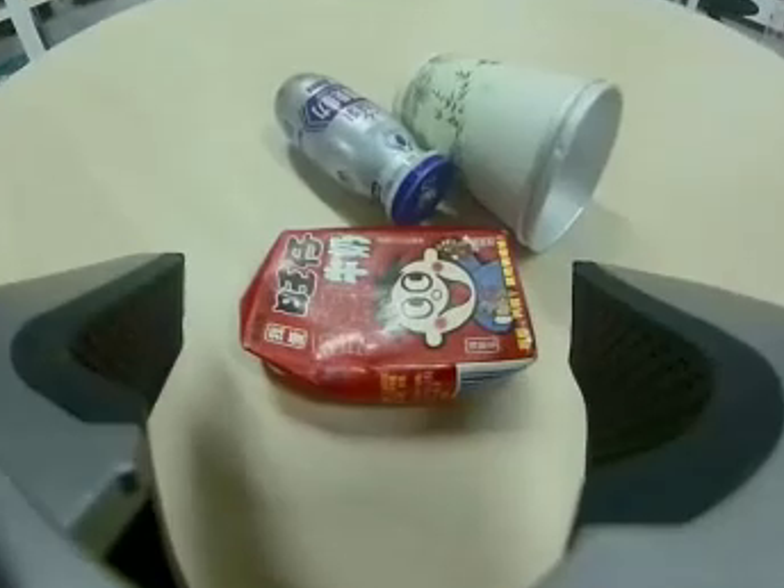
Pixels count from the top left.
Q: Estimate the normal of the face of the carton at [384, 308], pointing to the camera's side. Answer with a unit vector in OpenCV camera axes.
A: (-0.02, -0.44, -0.90)
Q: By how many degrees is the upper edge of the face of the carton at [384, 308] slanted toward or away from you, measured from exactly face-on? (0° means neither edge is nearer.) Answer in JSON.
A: {"direction": "away", "degrees": 24}
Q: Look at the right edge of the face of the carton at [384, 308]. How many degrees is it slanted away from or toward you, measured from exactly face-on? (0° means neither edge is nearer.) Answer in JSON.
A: {"direction": "toward", "degrees": 2}
